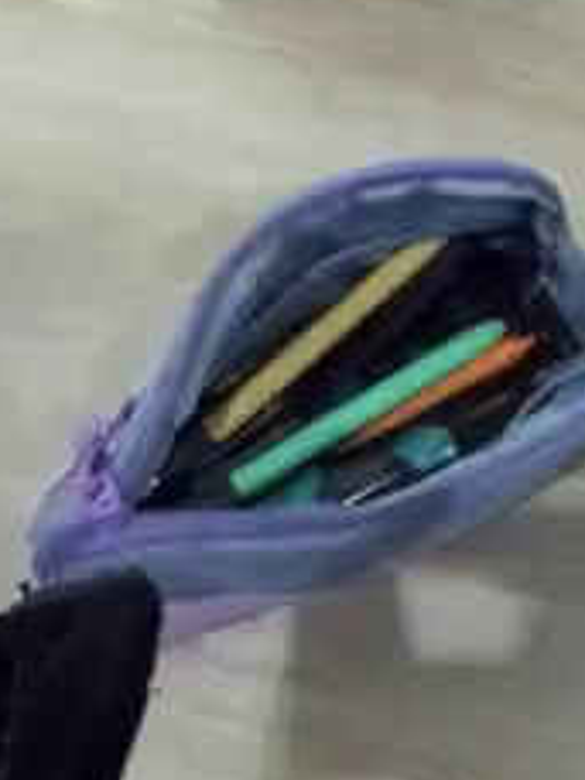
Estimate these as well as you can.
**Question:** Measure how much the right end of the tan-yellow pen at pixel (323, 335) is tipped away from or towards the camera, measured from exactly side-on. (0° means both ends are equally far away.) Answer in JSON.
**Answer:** {"direction": "away", "degrees": 13}

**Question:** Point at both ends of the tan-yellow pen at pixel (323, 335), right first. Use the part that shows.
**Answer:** (439, 236) and (208, 434)

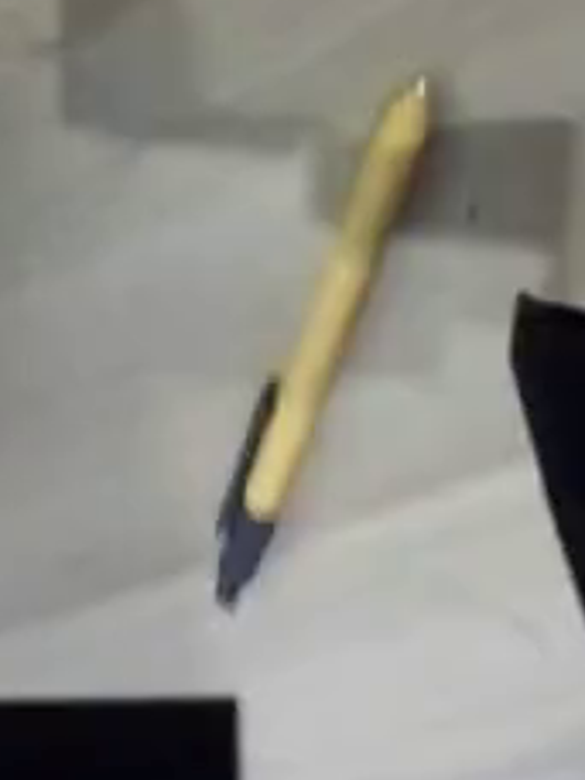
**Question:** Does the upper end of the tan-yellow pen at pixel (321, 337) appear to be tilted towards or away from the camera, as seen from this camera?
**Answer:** towards

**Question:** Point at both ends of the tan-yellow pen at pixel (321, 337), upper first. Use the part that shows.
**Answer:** (425, 80) and (214, 599)

